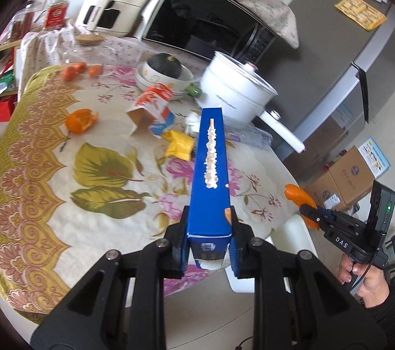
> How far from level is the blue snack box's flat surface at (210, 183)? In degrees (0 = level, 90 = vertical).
30 degrees
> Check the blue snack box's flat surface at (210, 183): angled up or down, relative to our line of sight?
up
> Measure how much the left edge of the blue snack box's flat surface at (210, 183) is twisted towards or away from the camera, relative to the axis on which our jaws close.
away from the camera by 2 degrees
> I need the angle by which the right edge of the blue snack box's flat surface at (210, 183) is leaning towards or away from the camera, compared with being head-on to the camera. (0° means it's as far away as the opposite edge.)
towards the camera by 1 degree
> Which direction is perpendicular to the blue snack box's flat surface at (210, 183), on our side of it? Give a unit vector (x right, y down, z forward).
x=-0.07, y=-0.65, z=-0.76
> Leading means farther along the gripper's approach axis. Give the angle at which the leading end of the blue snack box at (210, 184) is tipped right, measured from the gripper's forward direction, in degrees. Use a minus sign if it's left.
2
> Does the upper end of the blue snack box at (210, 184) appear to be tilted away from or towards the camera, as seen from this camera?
away from the camera
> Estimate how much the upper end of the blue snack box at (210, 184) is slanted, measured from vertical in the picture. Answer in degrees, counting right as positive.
1
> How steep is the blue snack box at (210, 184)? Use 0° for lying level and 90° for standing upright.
1 degree
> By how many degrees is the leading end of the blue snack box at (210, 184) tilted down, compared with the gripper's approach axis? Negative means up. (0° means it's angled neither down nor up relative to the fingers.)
-33
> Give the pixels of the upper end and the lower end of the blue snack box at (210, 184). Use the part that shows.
(211, 107) and (209, 260)
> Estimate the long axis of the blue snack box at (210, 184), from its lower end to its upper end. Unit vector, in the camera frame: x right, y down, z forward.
x=0.06, y=-0.77, z=0.64
